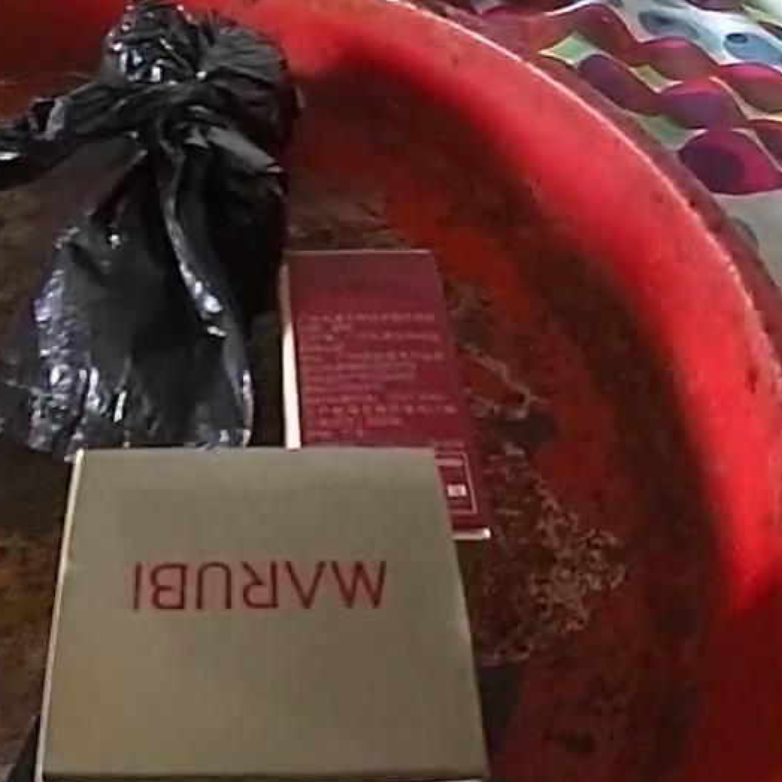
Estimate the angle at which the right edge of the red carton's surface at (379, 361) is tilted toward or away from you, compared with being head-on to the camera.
6° away
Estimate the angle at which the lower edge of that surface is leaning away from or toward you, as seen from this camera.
44° toward
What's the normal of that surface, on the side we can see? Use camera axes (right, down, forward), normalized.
(0.09, -0.67, -0.74)
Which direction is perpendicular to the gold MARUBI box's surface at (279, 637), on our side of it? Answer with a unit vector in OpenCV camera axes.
(0.10, -0.66, -0.75)
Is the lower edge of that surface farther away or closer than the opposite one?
closer
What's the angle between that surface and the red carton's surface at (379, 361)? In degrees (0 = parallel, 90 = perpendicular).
1°
